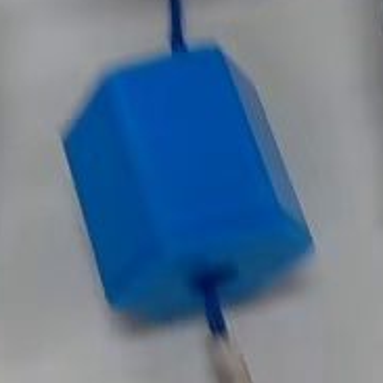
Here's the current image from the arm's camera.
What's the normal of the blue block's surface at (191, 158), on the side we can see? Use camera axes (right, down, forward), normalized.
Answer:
[0.03, -0.50, -0.87]
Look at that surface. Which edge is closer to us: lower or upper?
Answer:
The lower edge
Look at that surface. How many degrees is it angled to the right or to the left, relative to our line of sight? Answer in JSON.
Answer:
{"direction": "right", "degrees": 2}
